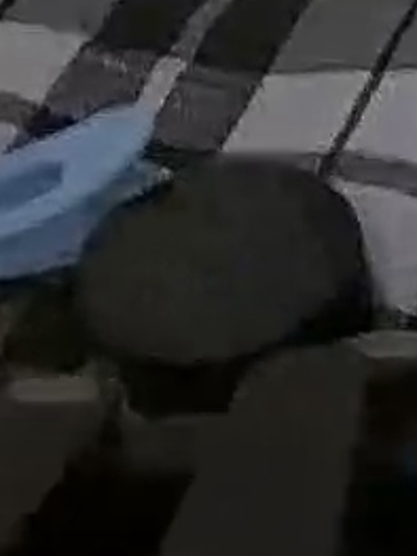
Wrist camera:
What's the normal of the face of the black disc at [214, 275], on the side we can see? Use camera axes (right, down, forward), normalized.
[-0.21, -0.71, -0.67]
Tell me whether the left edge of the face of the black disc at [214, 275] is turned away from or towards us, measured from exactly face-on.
away
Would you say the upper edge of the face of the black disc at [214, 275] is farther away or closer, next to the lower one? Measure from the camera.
farther away
